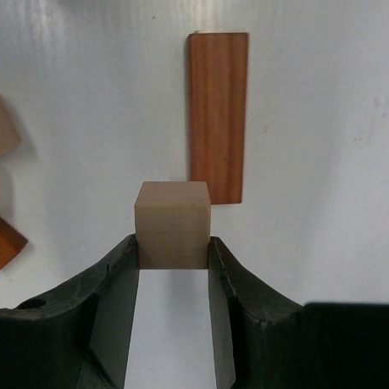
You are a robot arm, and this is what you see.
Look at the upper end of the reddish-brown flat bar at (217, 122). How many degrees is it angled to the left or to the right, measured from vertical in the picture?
Left by 1°
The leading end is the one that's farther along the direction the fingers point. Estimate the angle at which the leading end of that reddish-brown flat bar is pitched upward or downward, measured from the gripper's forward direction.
Up by 61°
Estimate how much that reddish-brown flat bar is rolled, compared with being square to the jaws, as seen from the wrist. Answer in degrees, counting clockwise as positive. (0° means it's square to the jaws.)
-3
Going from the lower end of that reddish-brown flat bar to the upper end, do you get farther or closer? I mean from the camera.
Closer
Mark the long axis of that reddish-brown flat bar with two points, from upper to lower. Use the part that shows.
(215, 31) and (219, 204)
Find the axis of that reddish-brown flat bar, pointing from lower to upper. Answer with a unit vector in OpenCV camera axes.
(-0.04, -0.94, -0.35)
